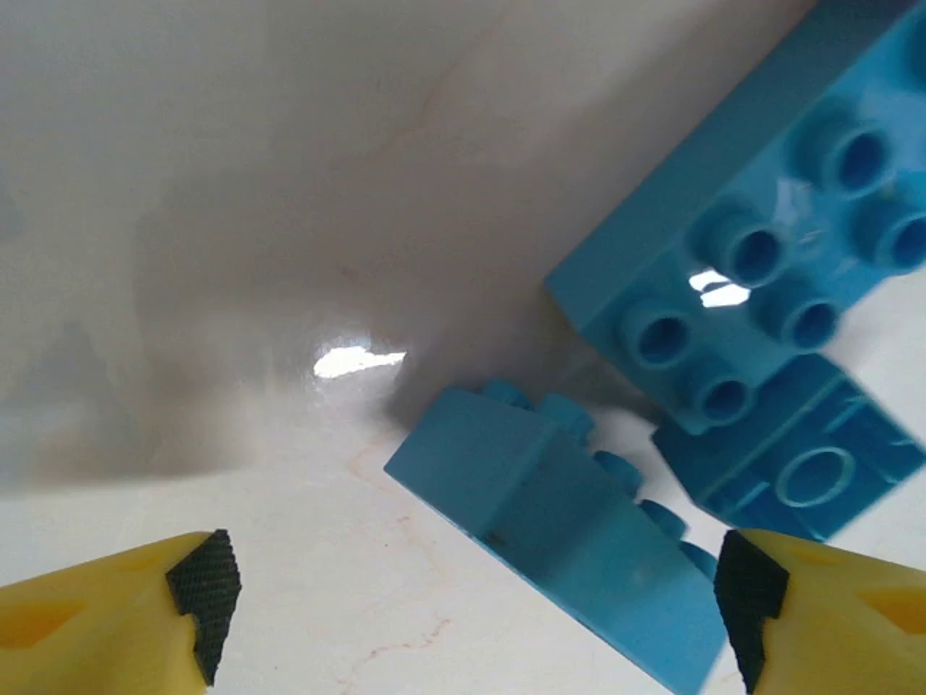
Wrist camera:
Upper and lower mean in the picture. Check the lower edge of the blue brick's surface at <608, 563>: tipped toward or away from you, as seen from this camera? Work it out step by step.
Normal (right, down, forward): x=0.43, y=0.18, z=-0.88
Result: Away.
